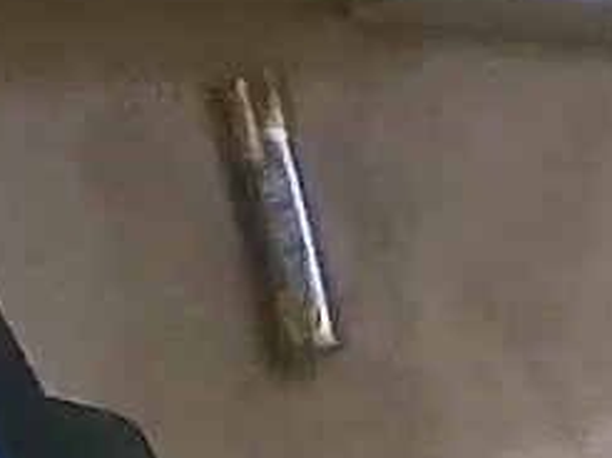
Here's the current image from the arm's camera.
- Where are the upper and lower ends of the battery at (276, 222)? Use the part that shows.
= (238, 75) and (309, 369)
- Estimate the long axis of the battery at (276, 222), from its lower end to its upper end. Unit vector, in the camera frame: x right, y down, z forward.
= x=-0.26, y=-0.96, z=0.02
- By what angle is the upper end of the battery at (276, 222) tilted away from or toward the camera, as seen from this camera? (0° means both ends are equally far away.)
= 2° away
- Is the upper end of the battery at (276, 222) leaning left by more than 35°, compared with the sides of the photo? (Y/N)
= N
